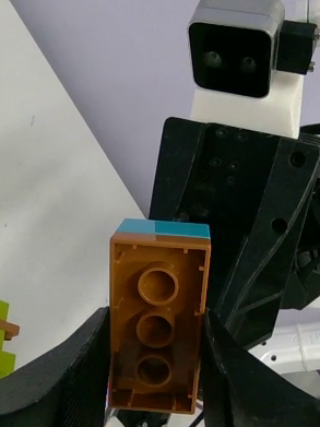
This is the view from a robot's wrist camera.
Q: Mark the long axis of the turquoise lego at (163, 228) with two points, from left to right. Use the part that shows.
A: (117, 225) and (209, 231)
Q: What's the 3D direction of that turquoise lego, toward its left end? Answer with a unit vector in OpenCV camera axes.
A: x=-0.99, y=-0.06, z=0.09
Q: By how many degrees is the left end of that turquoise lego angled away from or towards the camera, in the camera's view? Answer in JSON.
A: {"direction": "away", "degrees": 5}
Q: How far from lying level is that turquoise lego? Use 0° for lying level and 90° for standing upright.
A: 57 deg.
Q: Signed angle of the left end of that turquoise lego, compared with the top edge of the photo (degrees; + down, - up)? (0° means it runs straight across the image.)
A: -4
